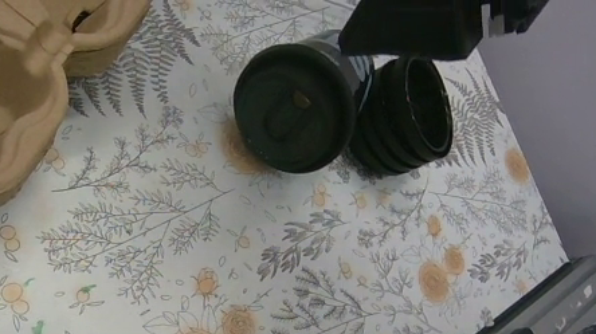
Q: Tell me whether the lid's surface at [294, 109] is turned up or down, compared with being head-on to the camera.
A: Down
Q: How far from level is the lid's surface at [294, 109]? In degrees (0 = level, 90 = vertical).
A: 70 deg
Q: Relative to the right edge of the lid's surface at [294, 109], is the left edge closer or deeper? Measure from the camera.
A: Deeper
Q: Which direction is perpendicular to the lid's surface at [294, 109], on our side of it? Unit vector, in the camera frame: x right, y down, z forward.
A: [-0.27, 0.31, -0.91]
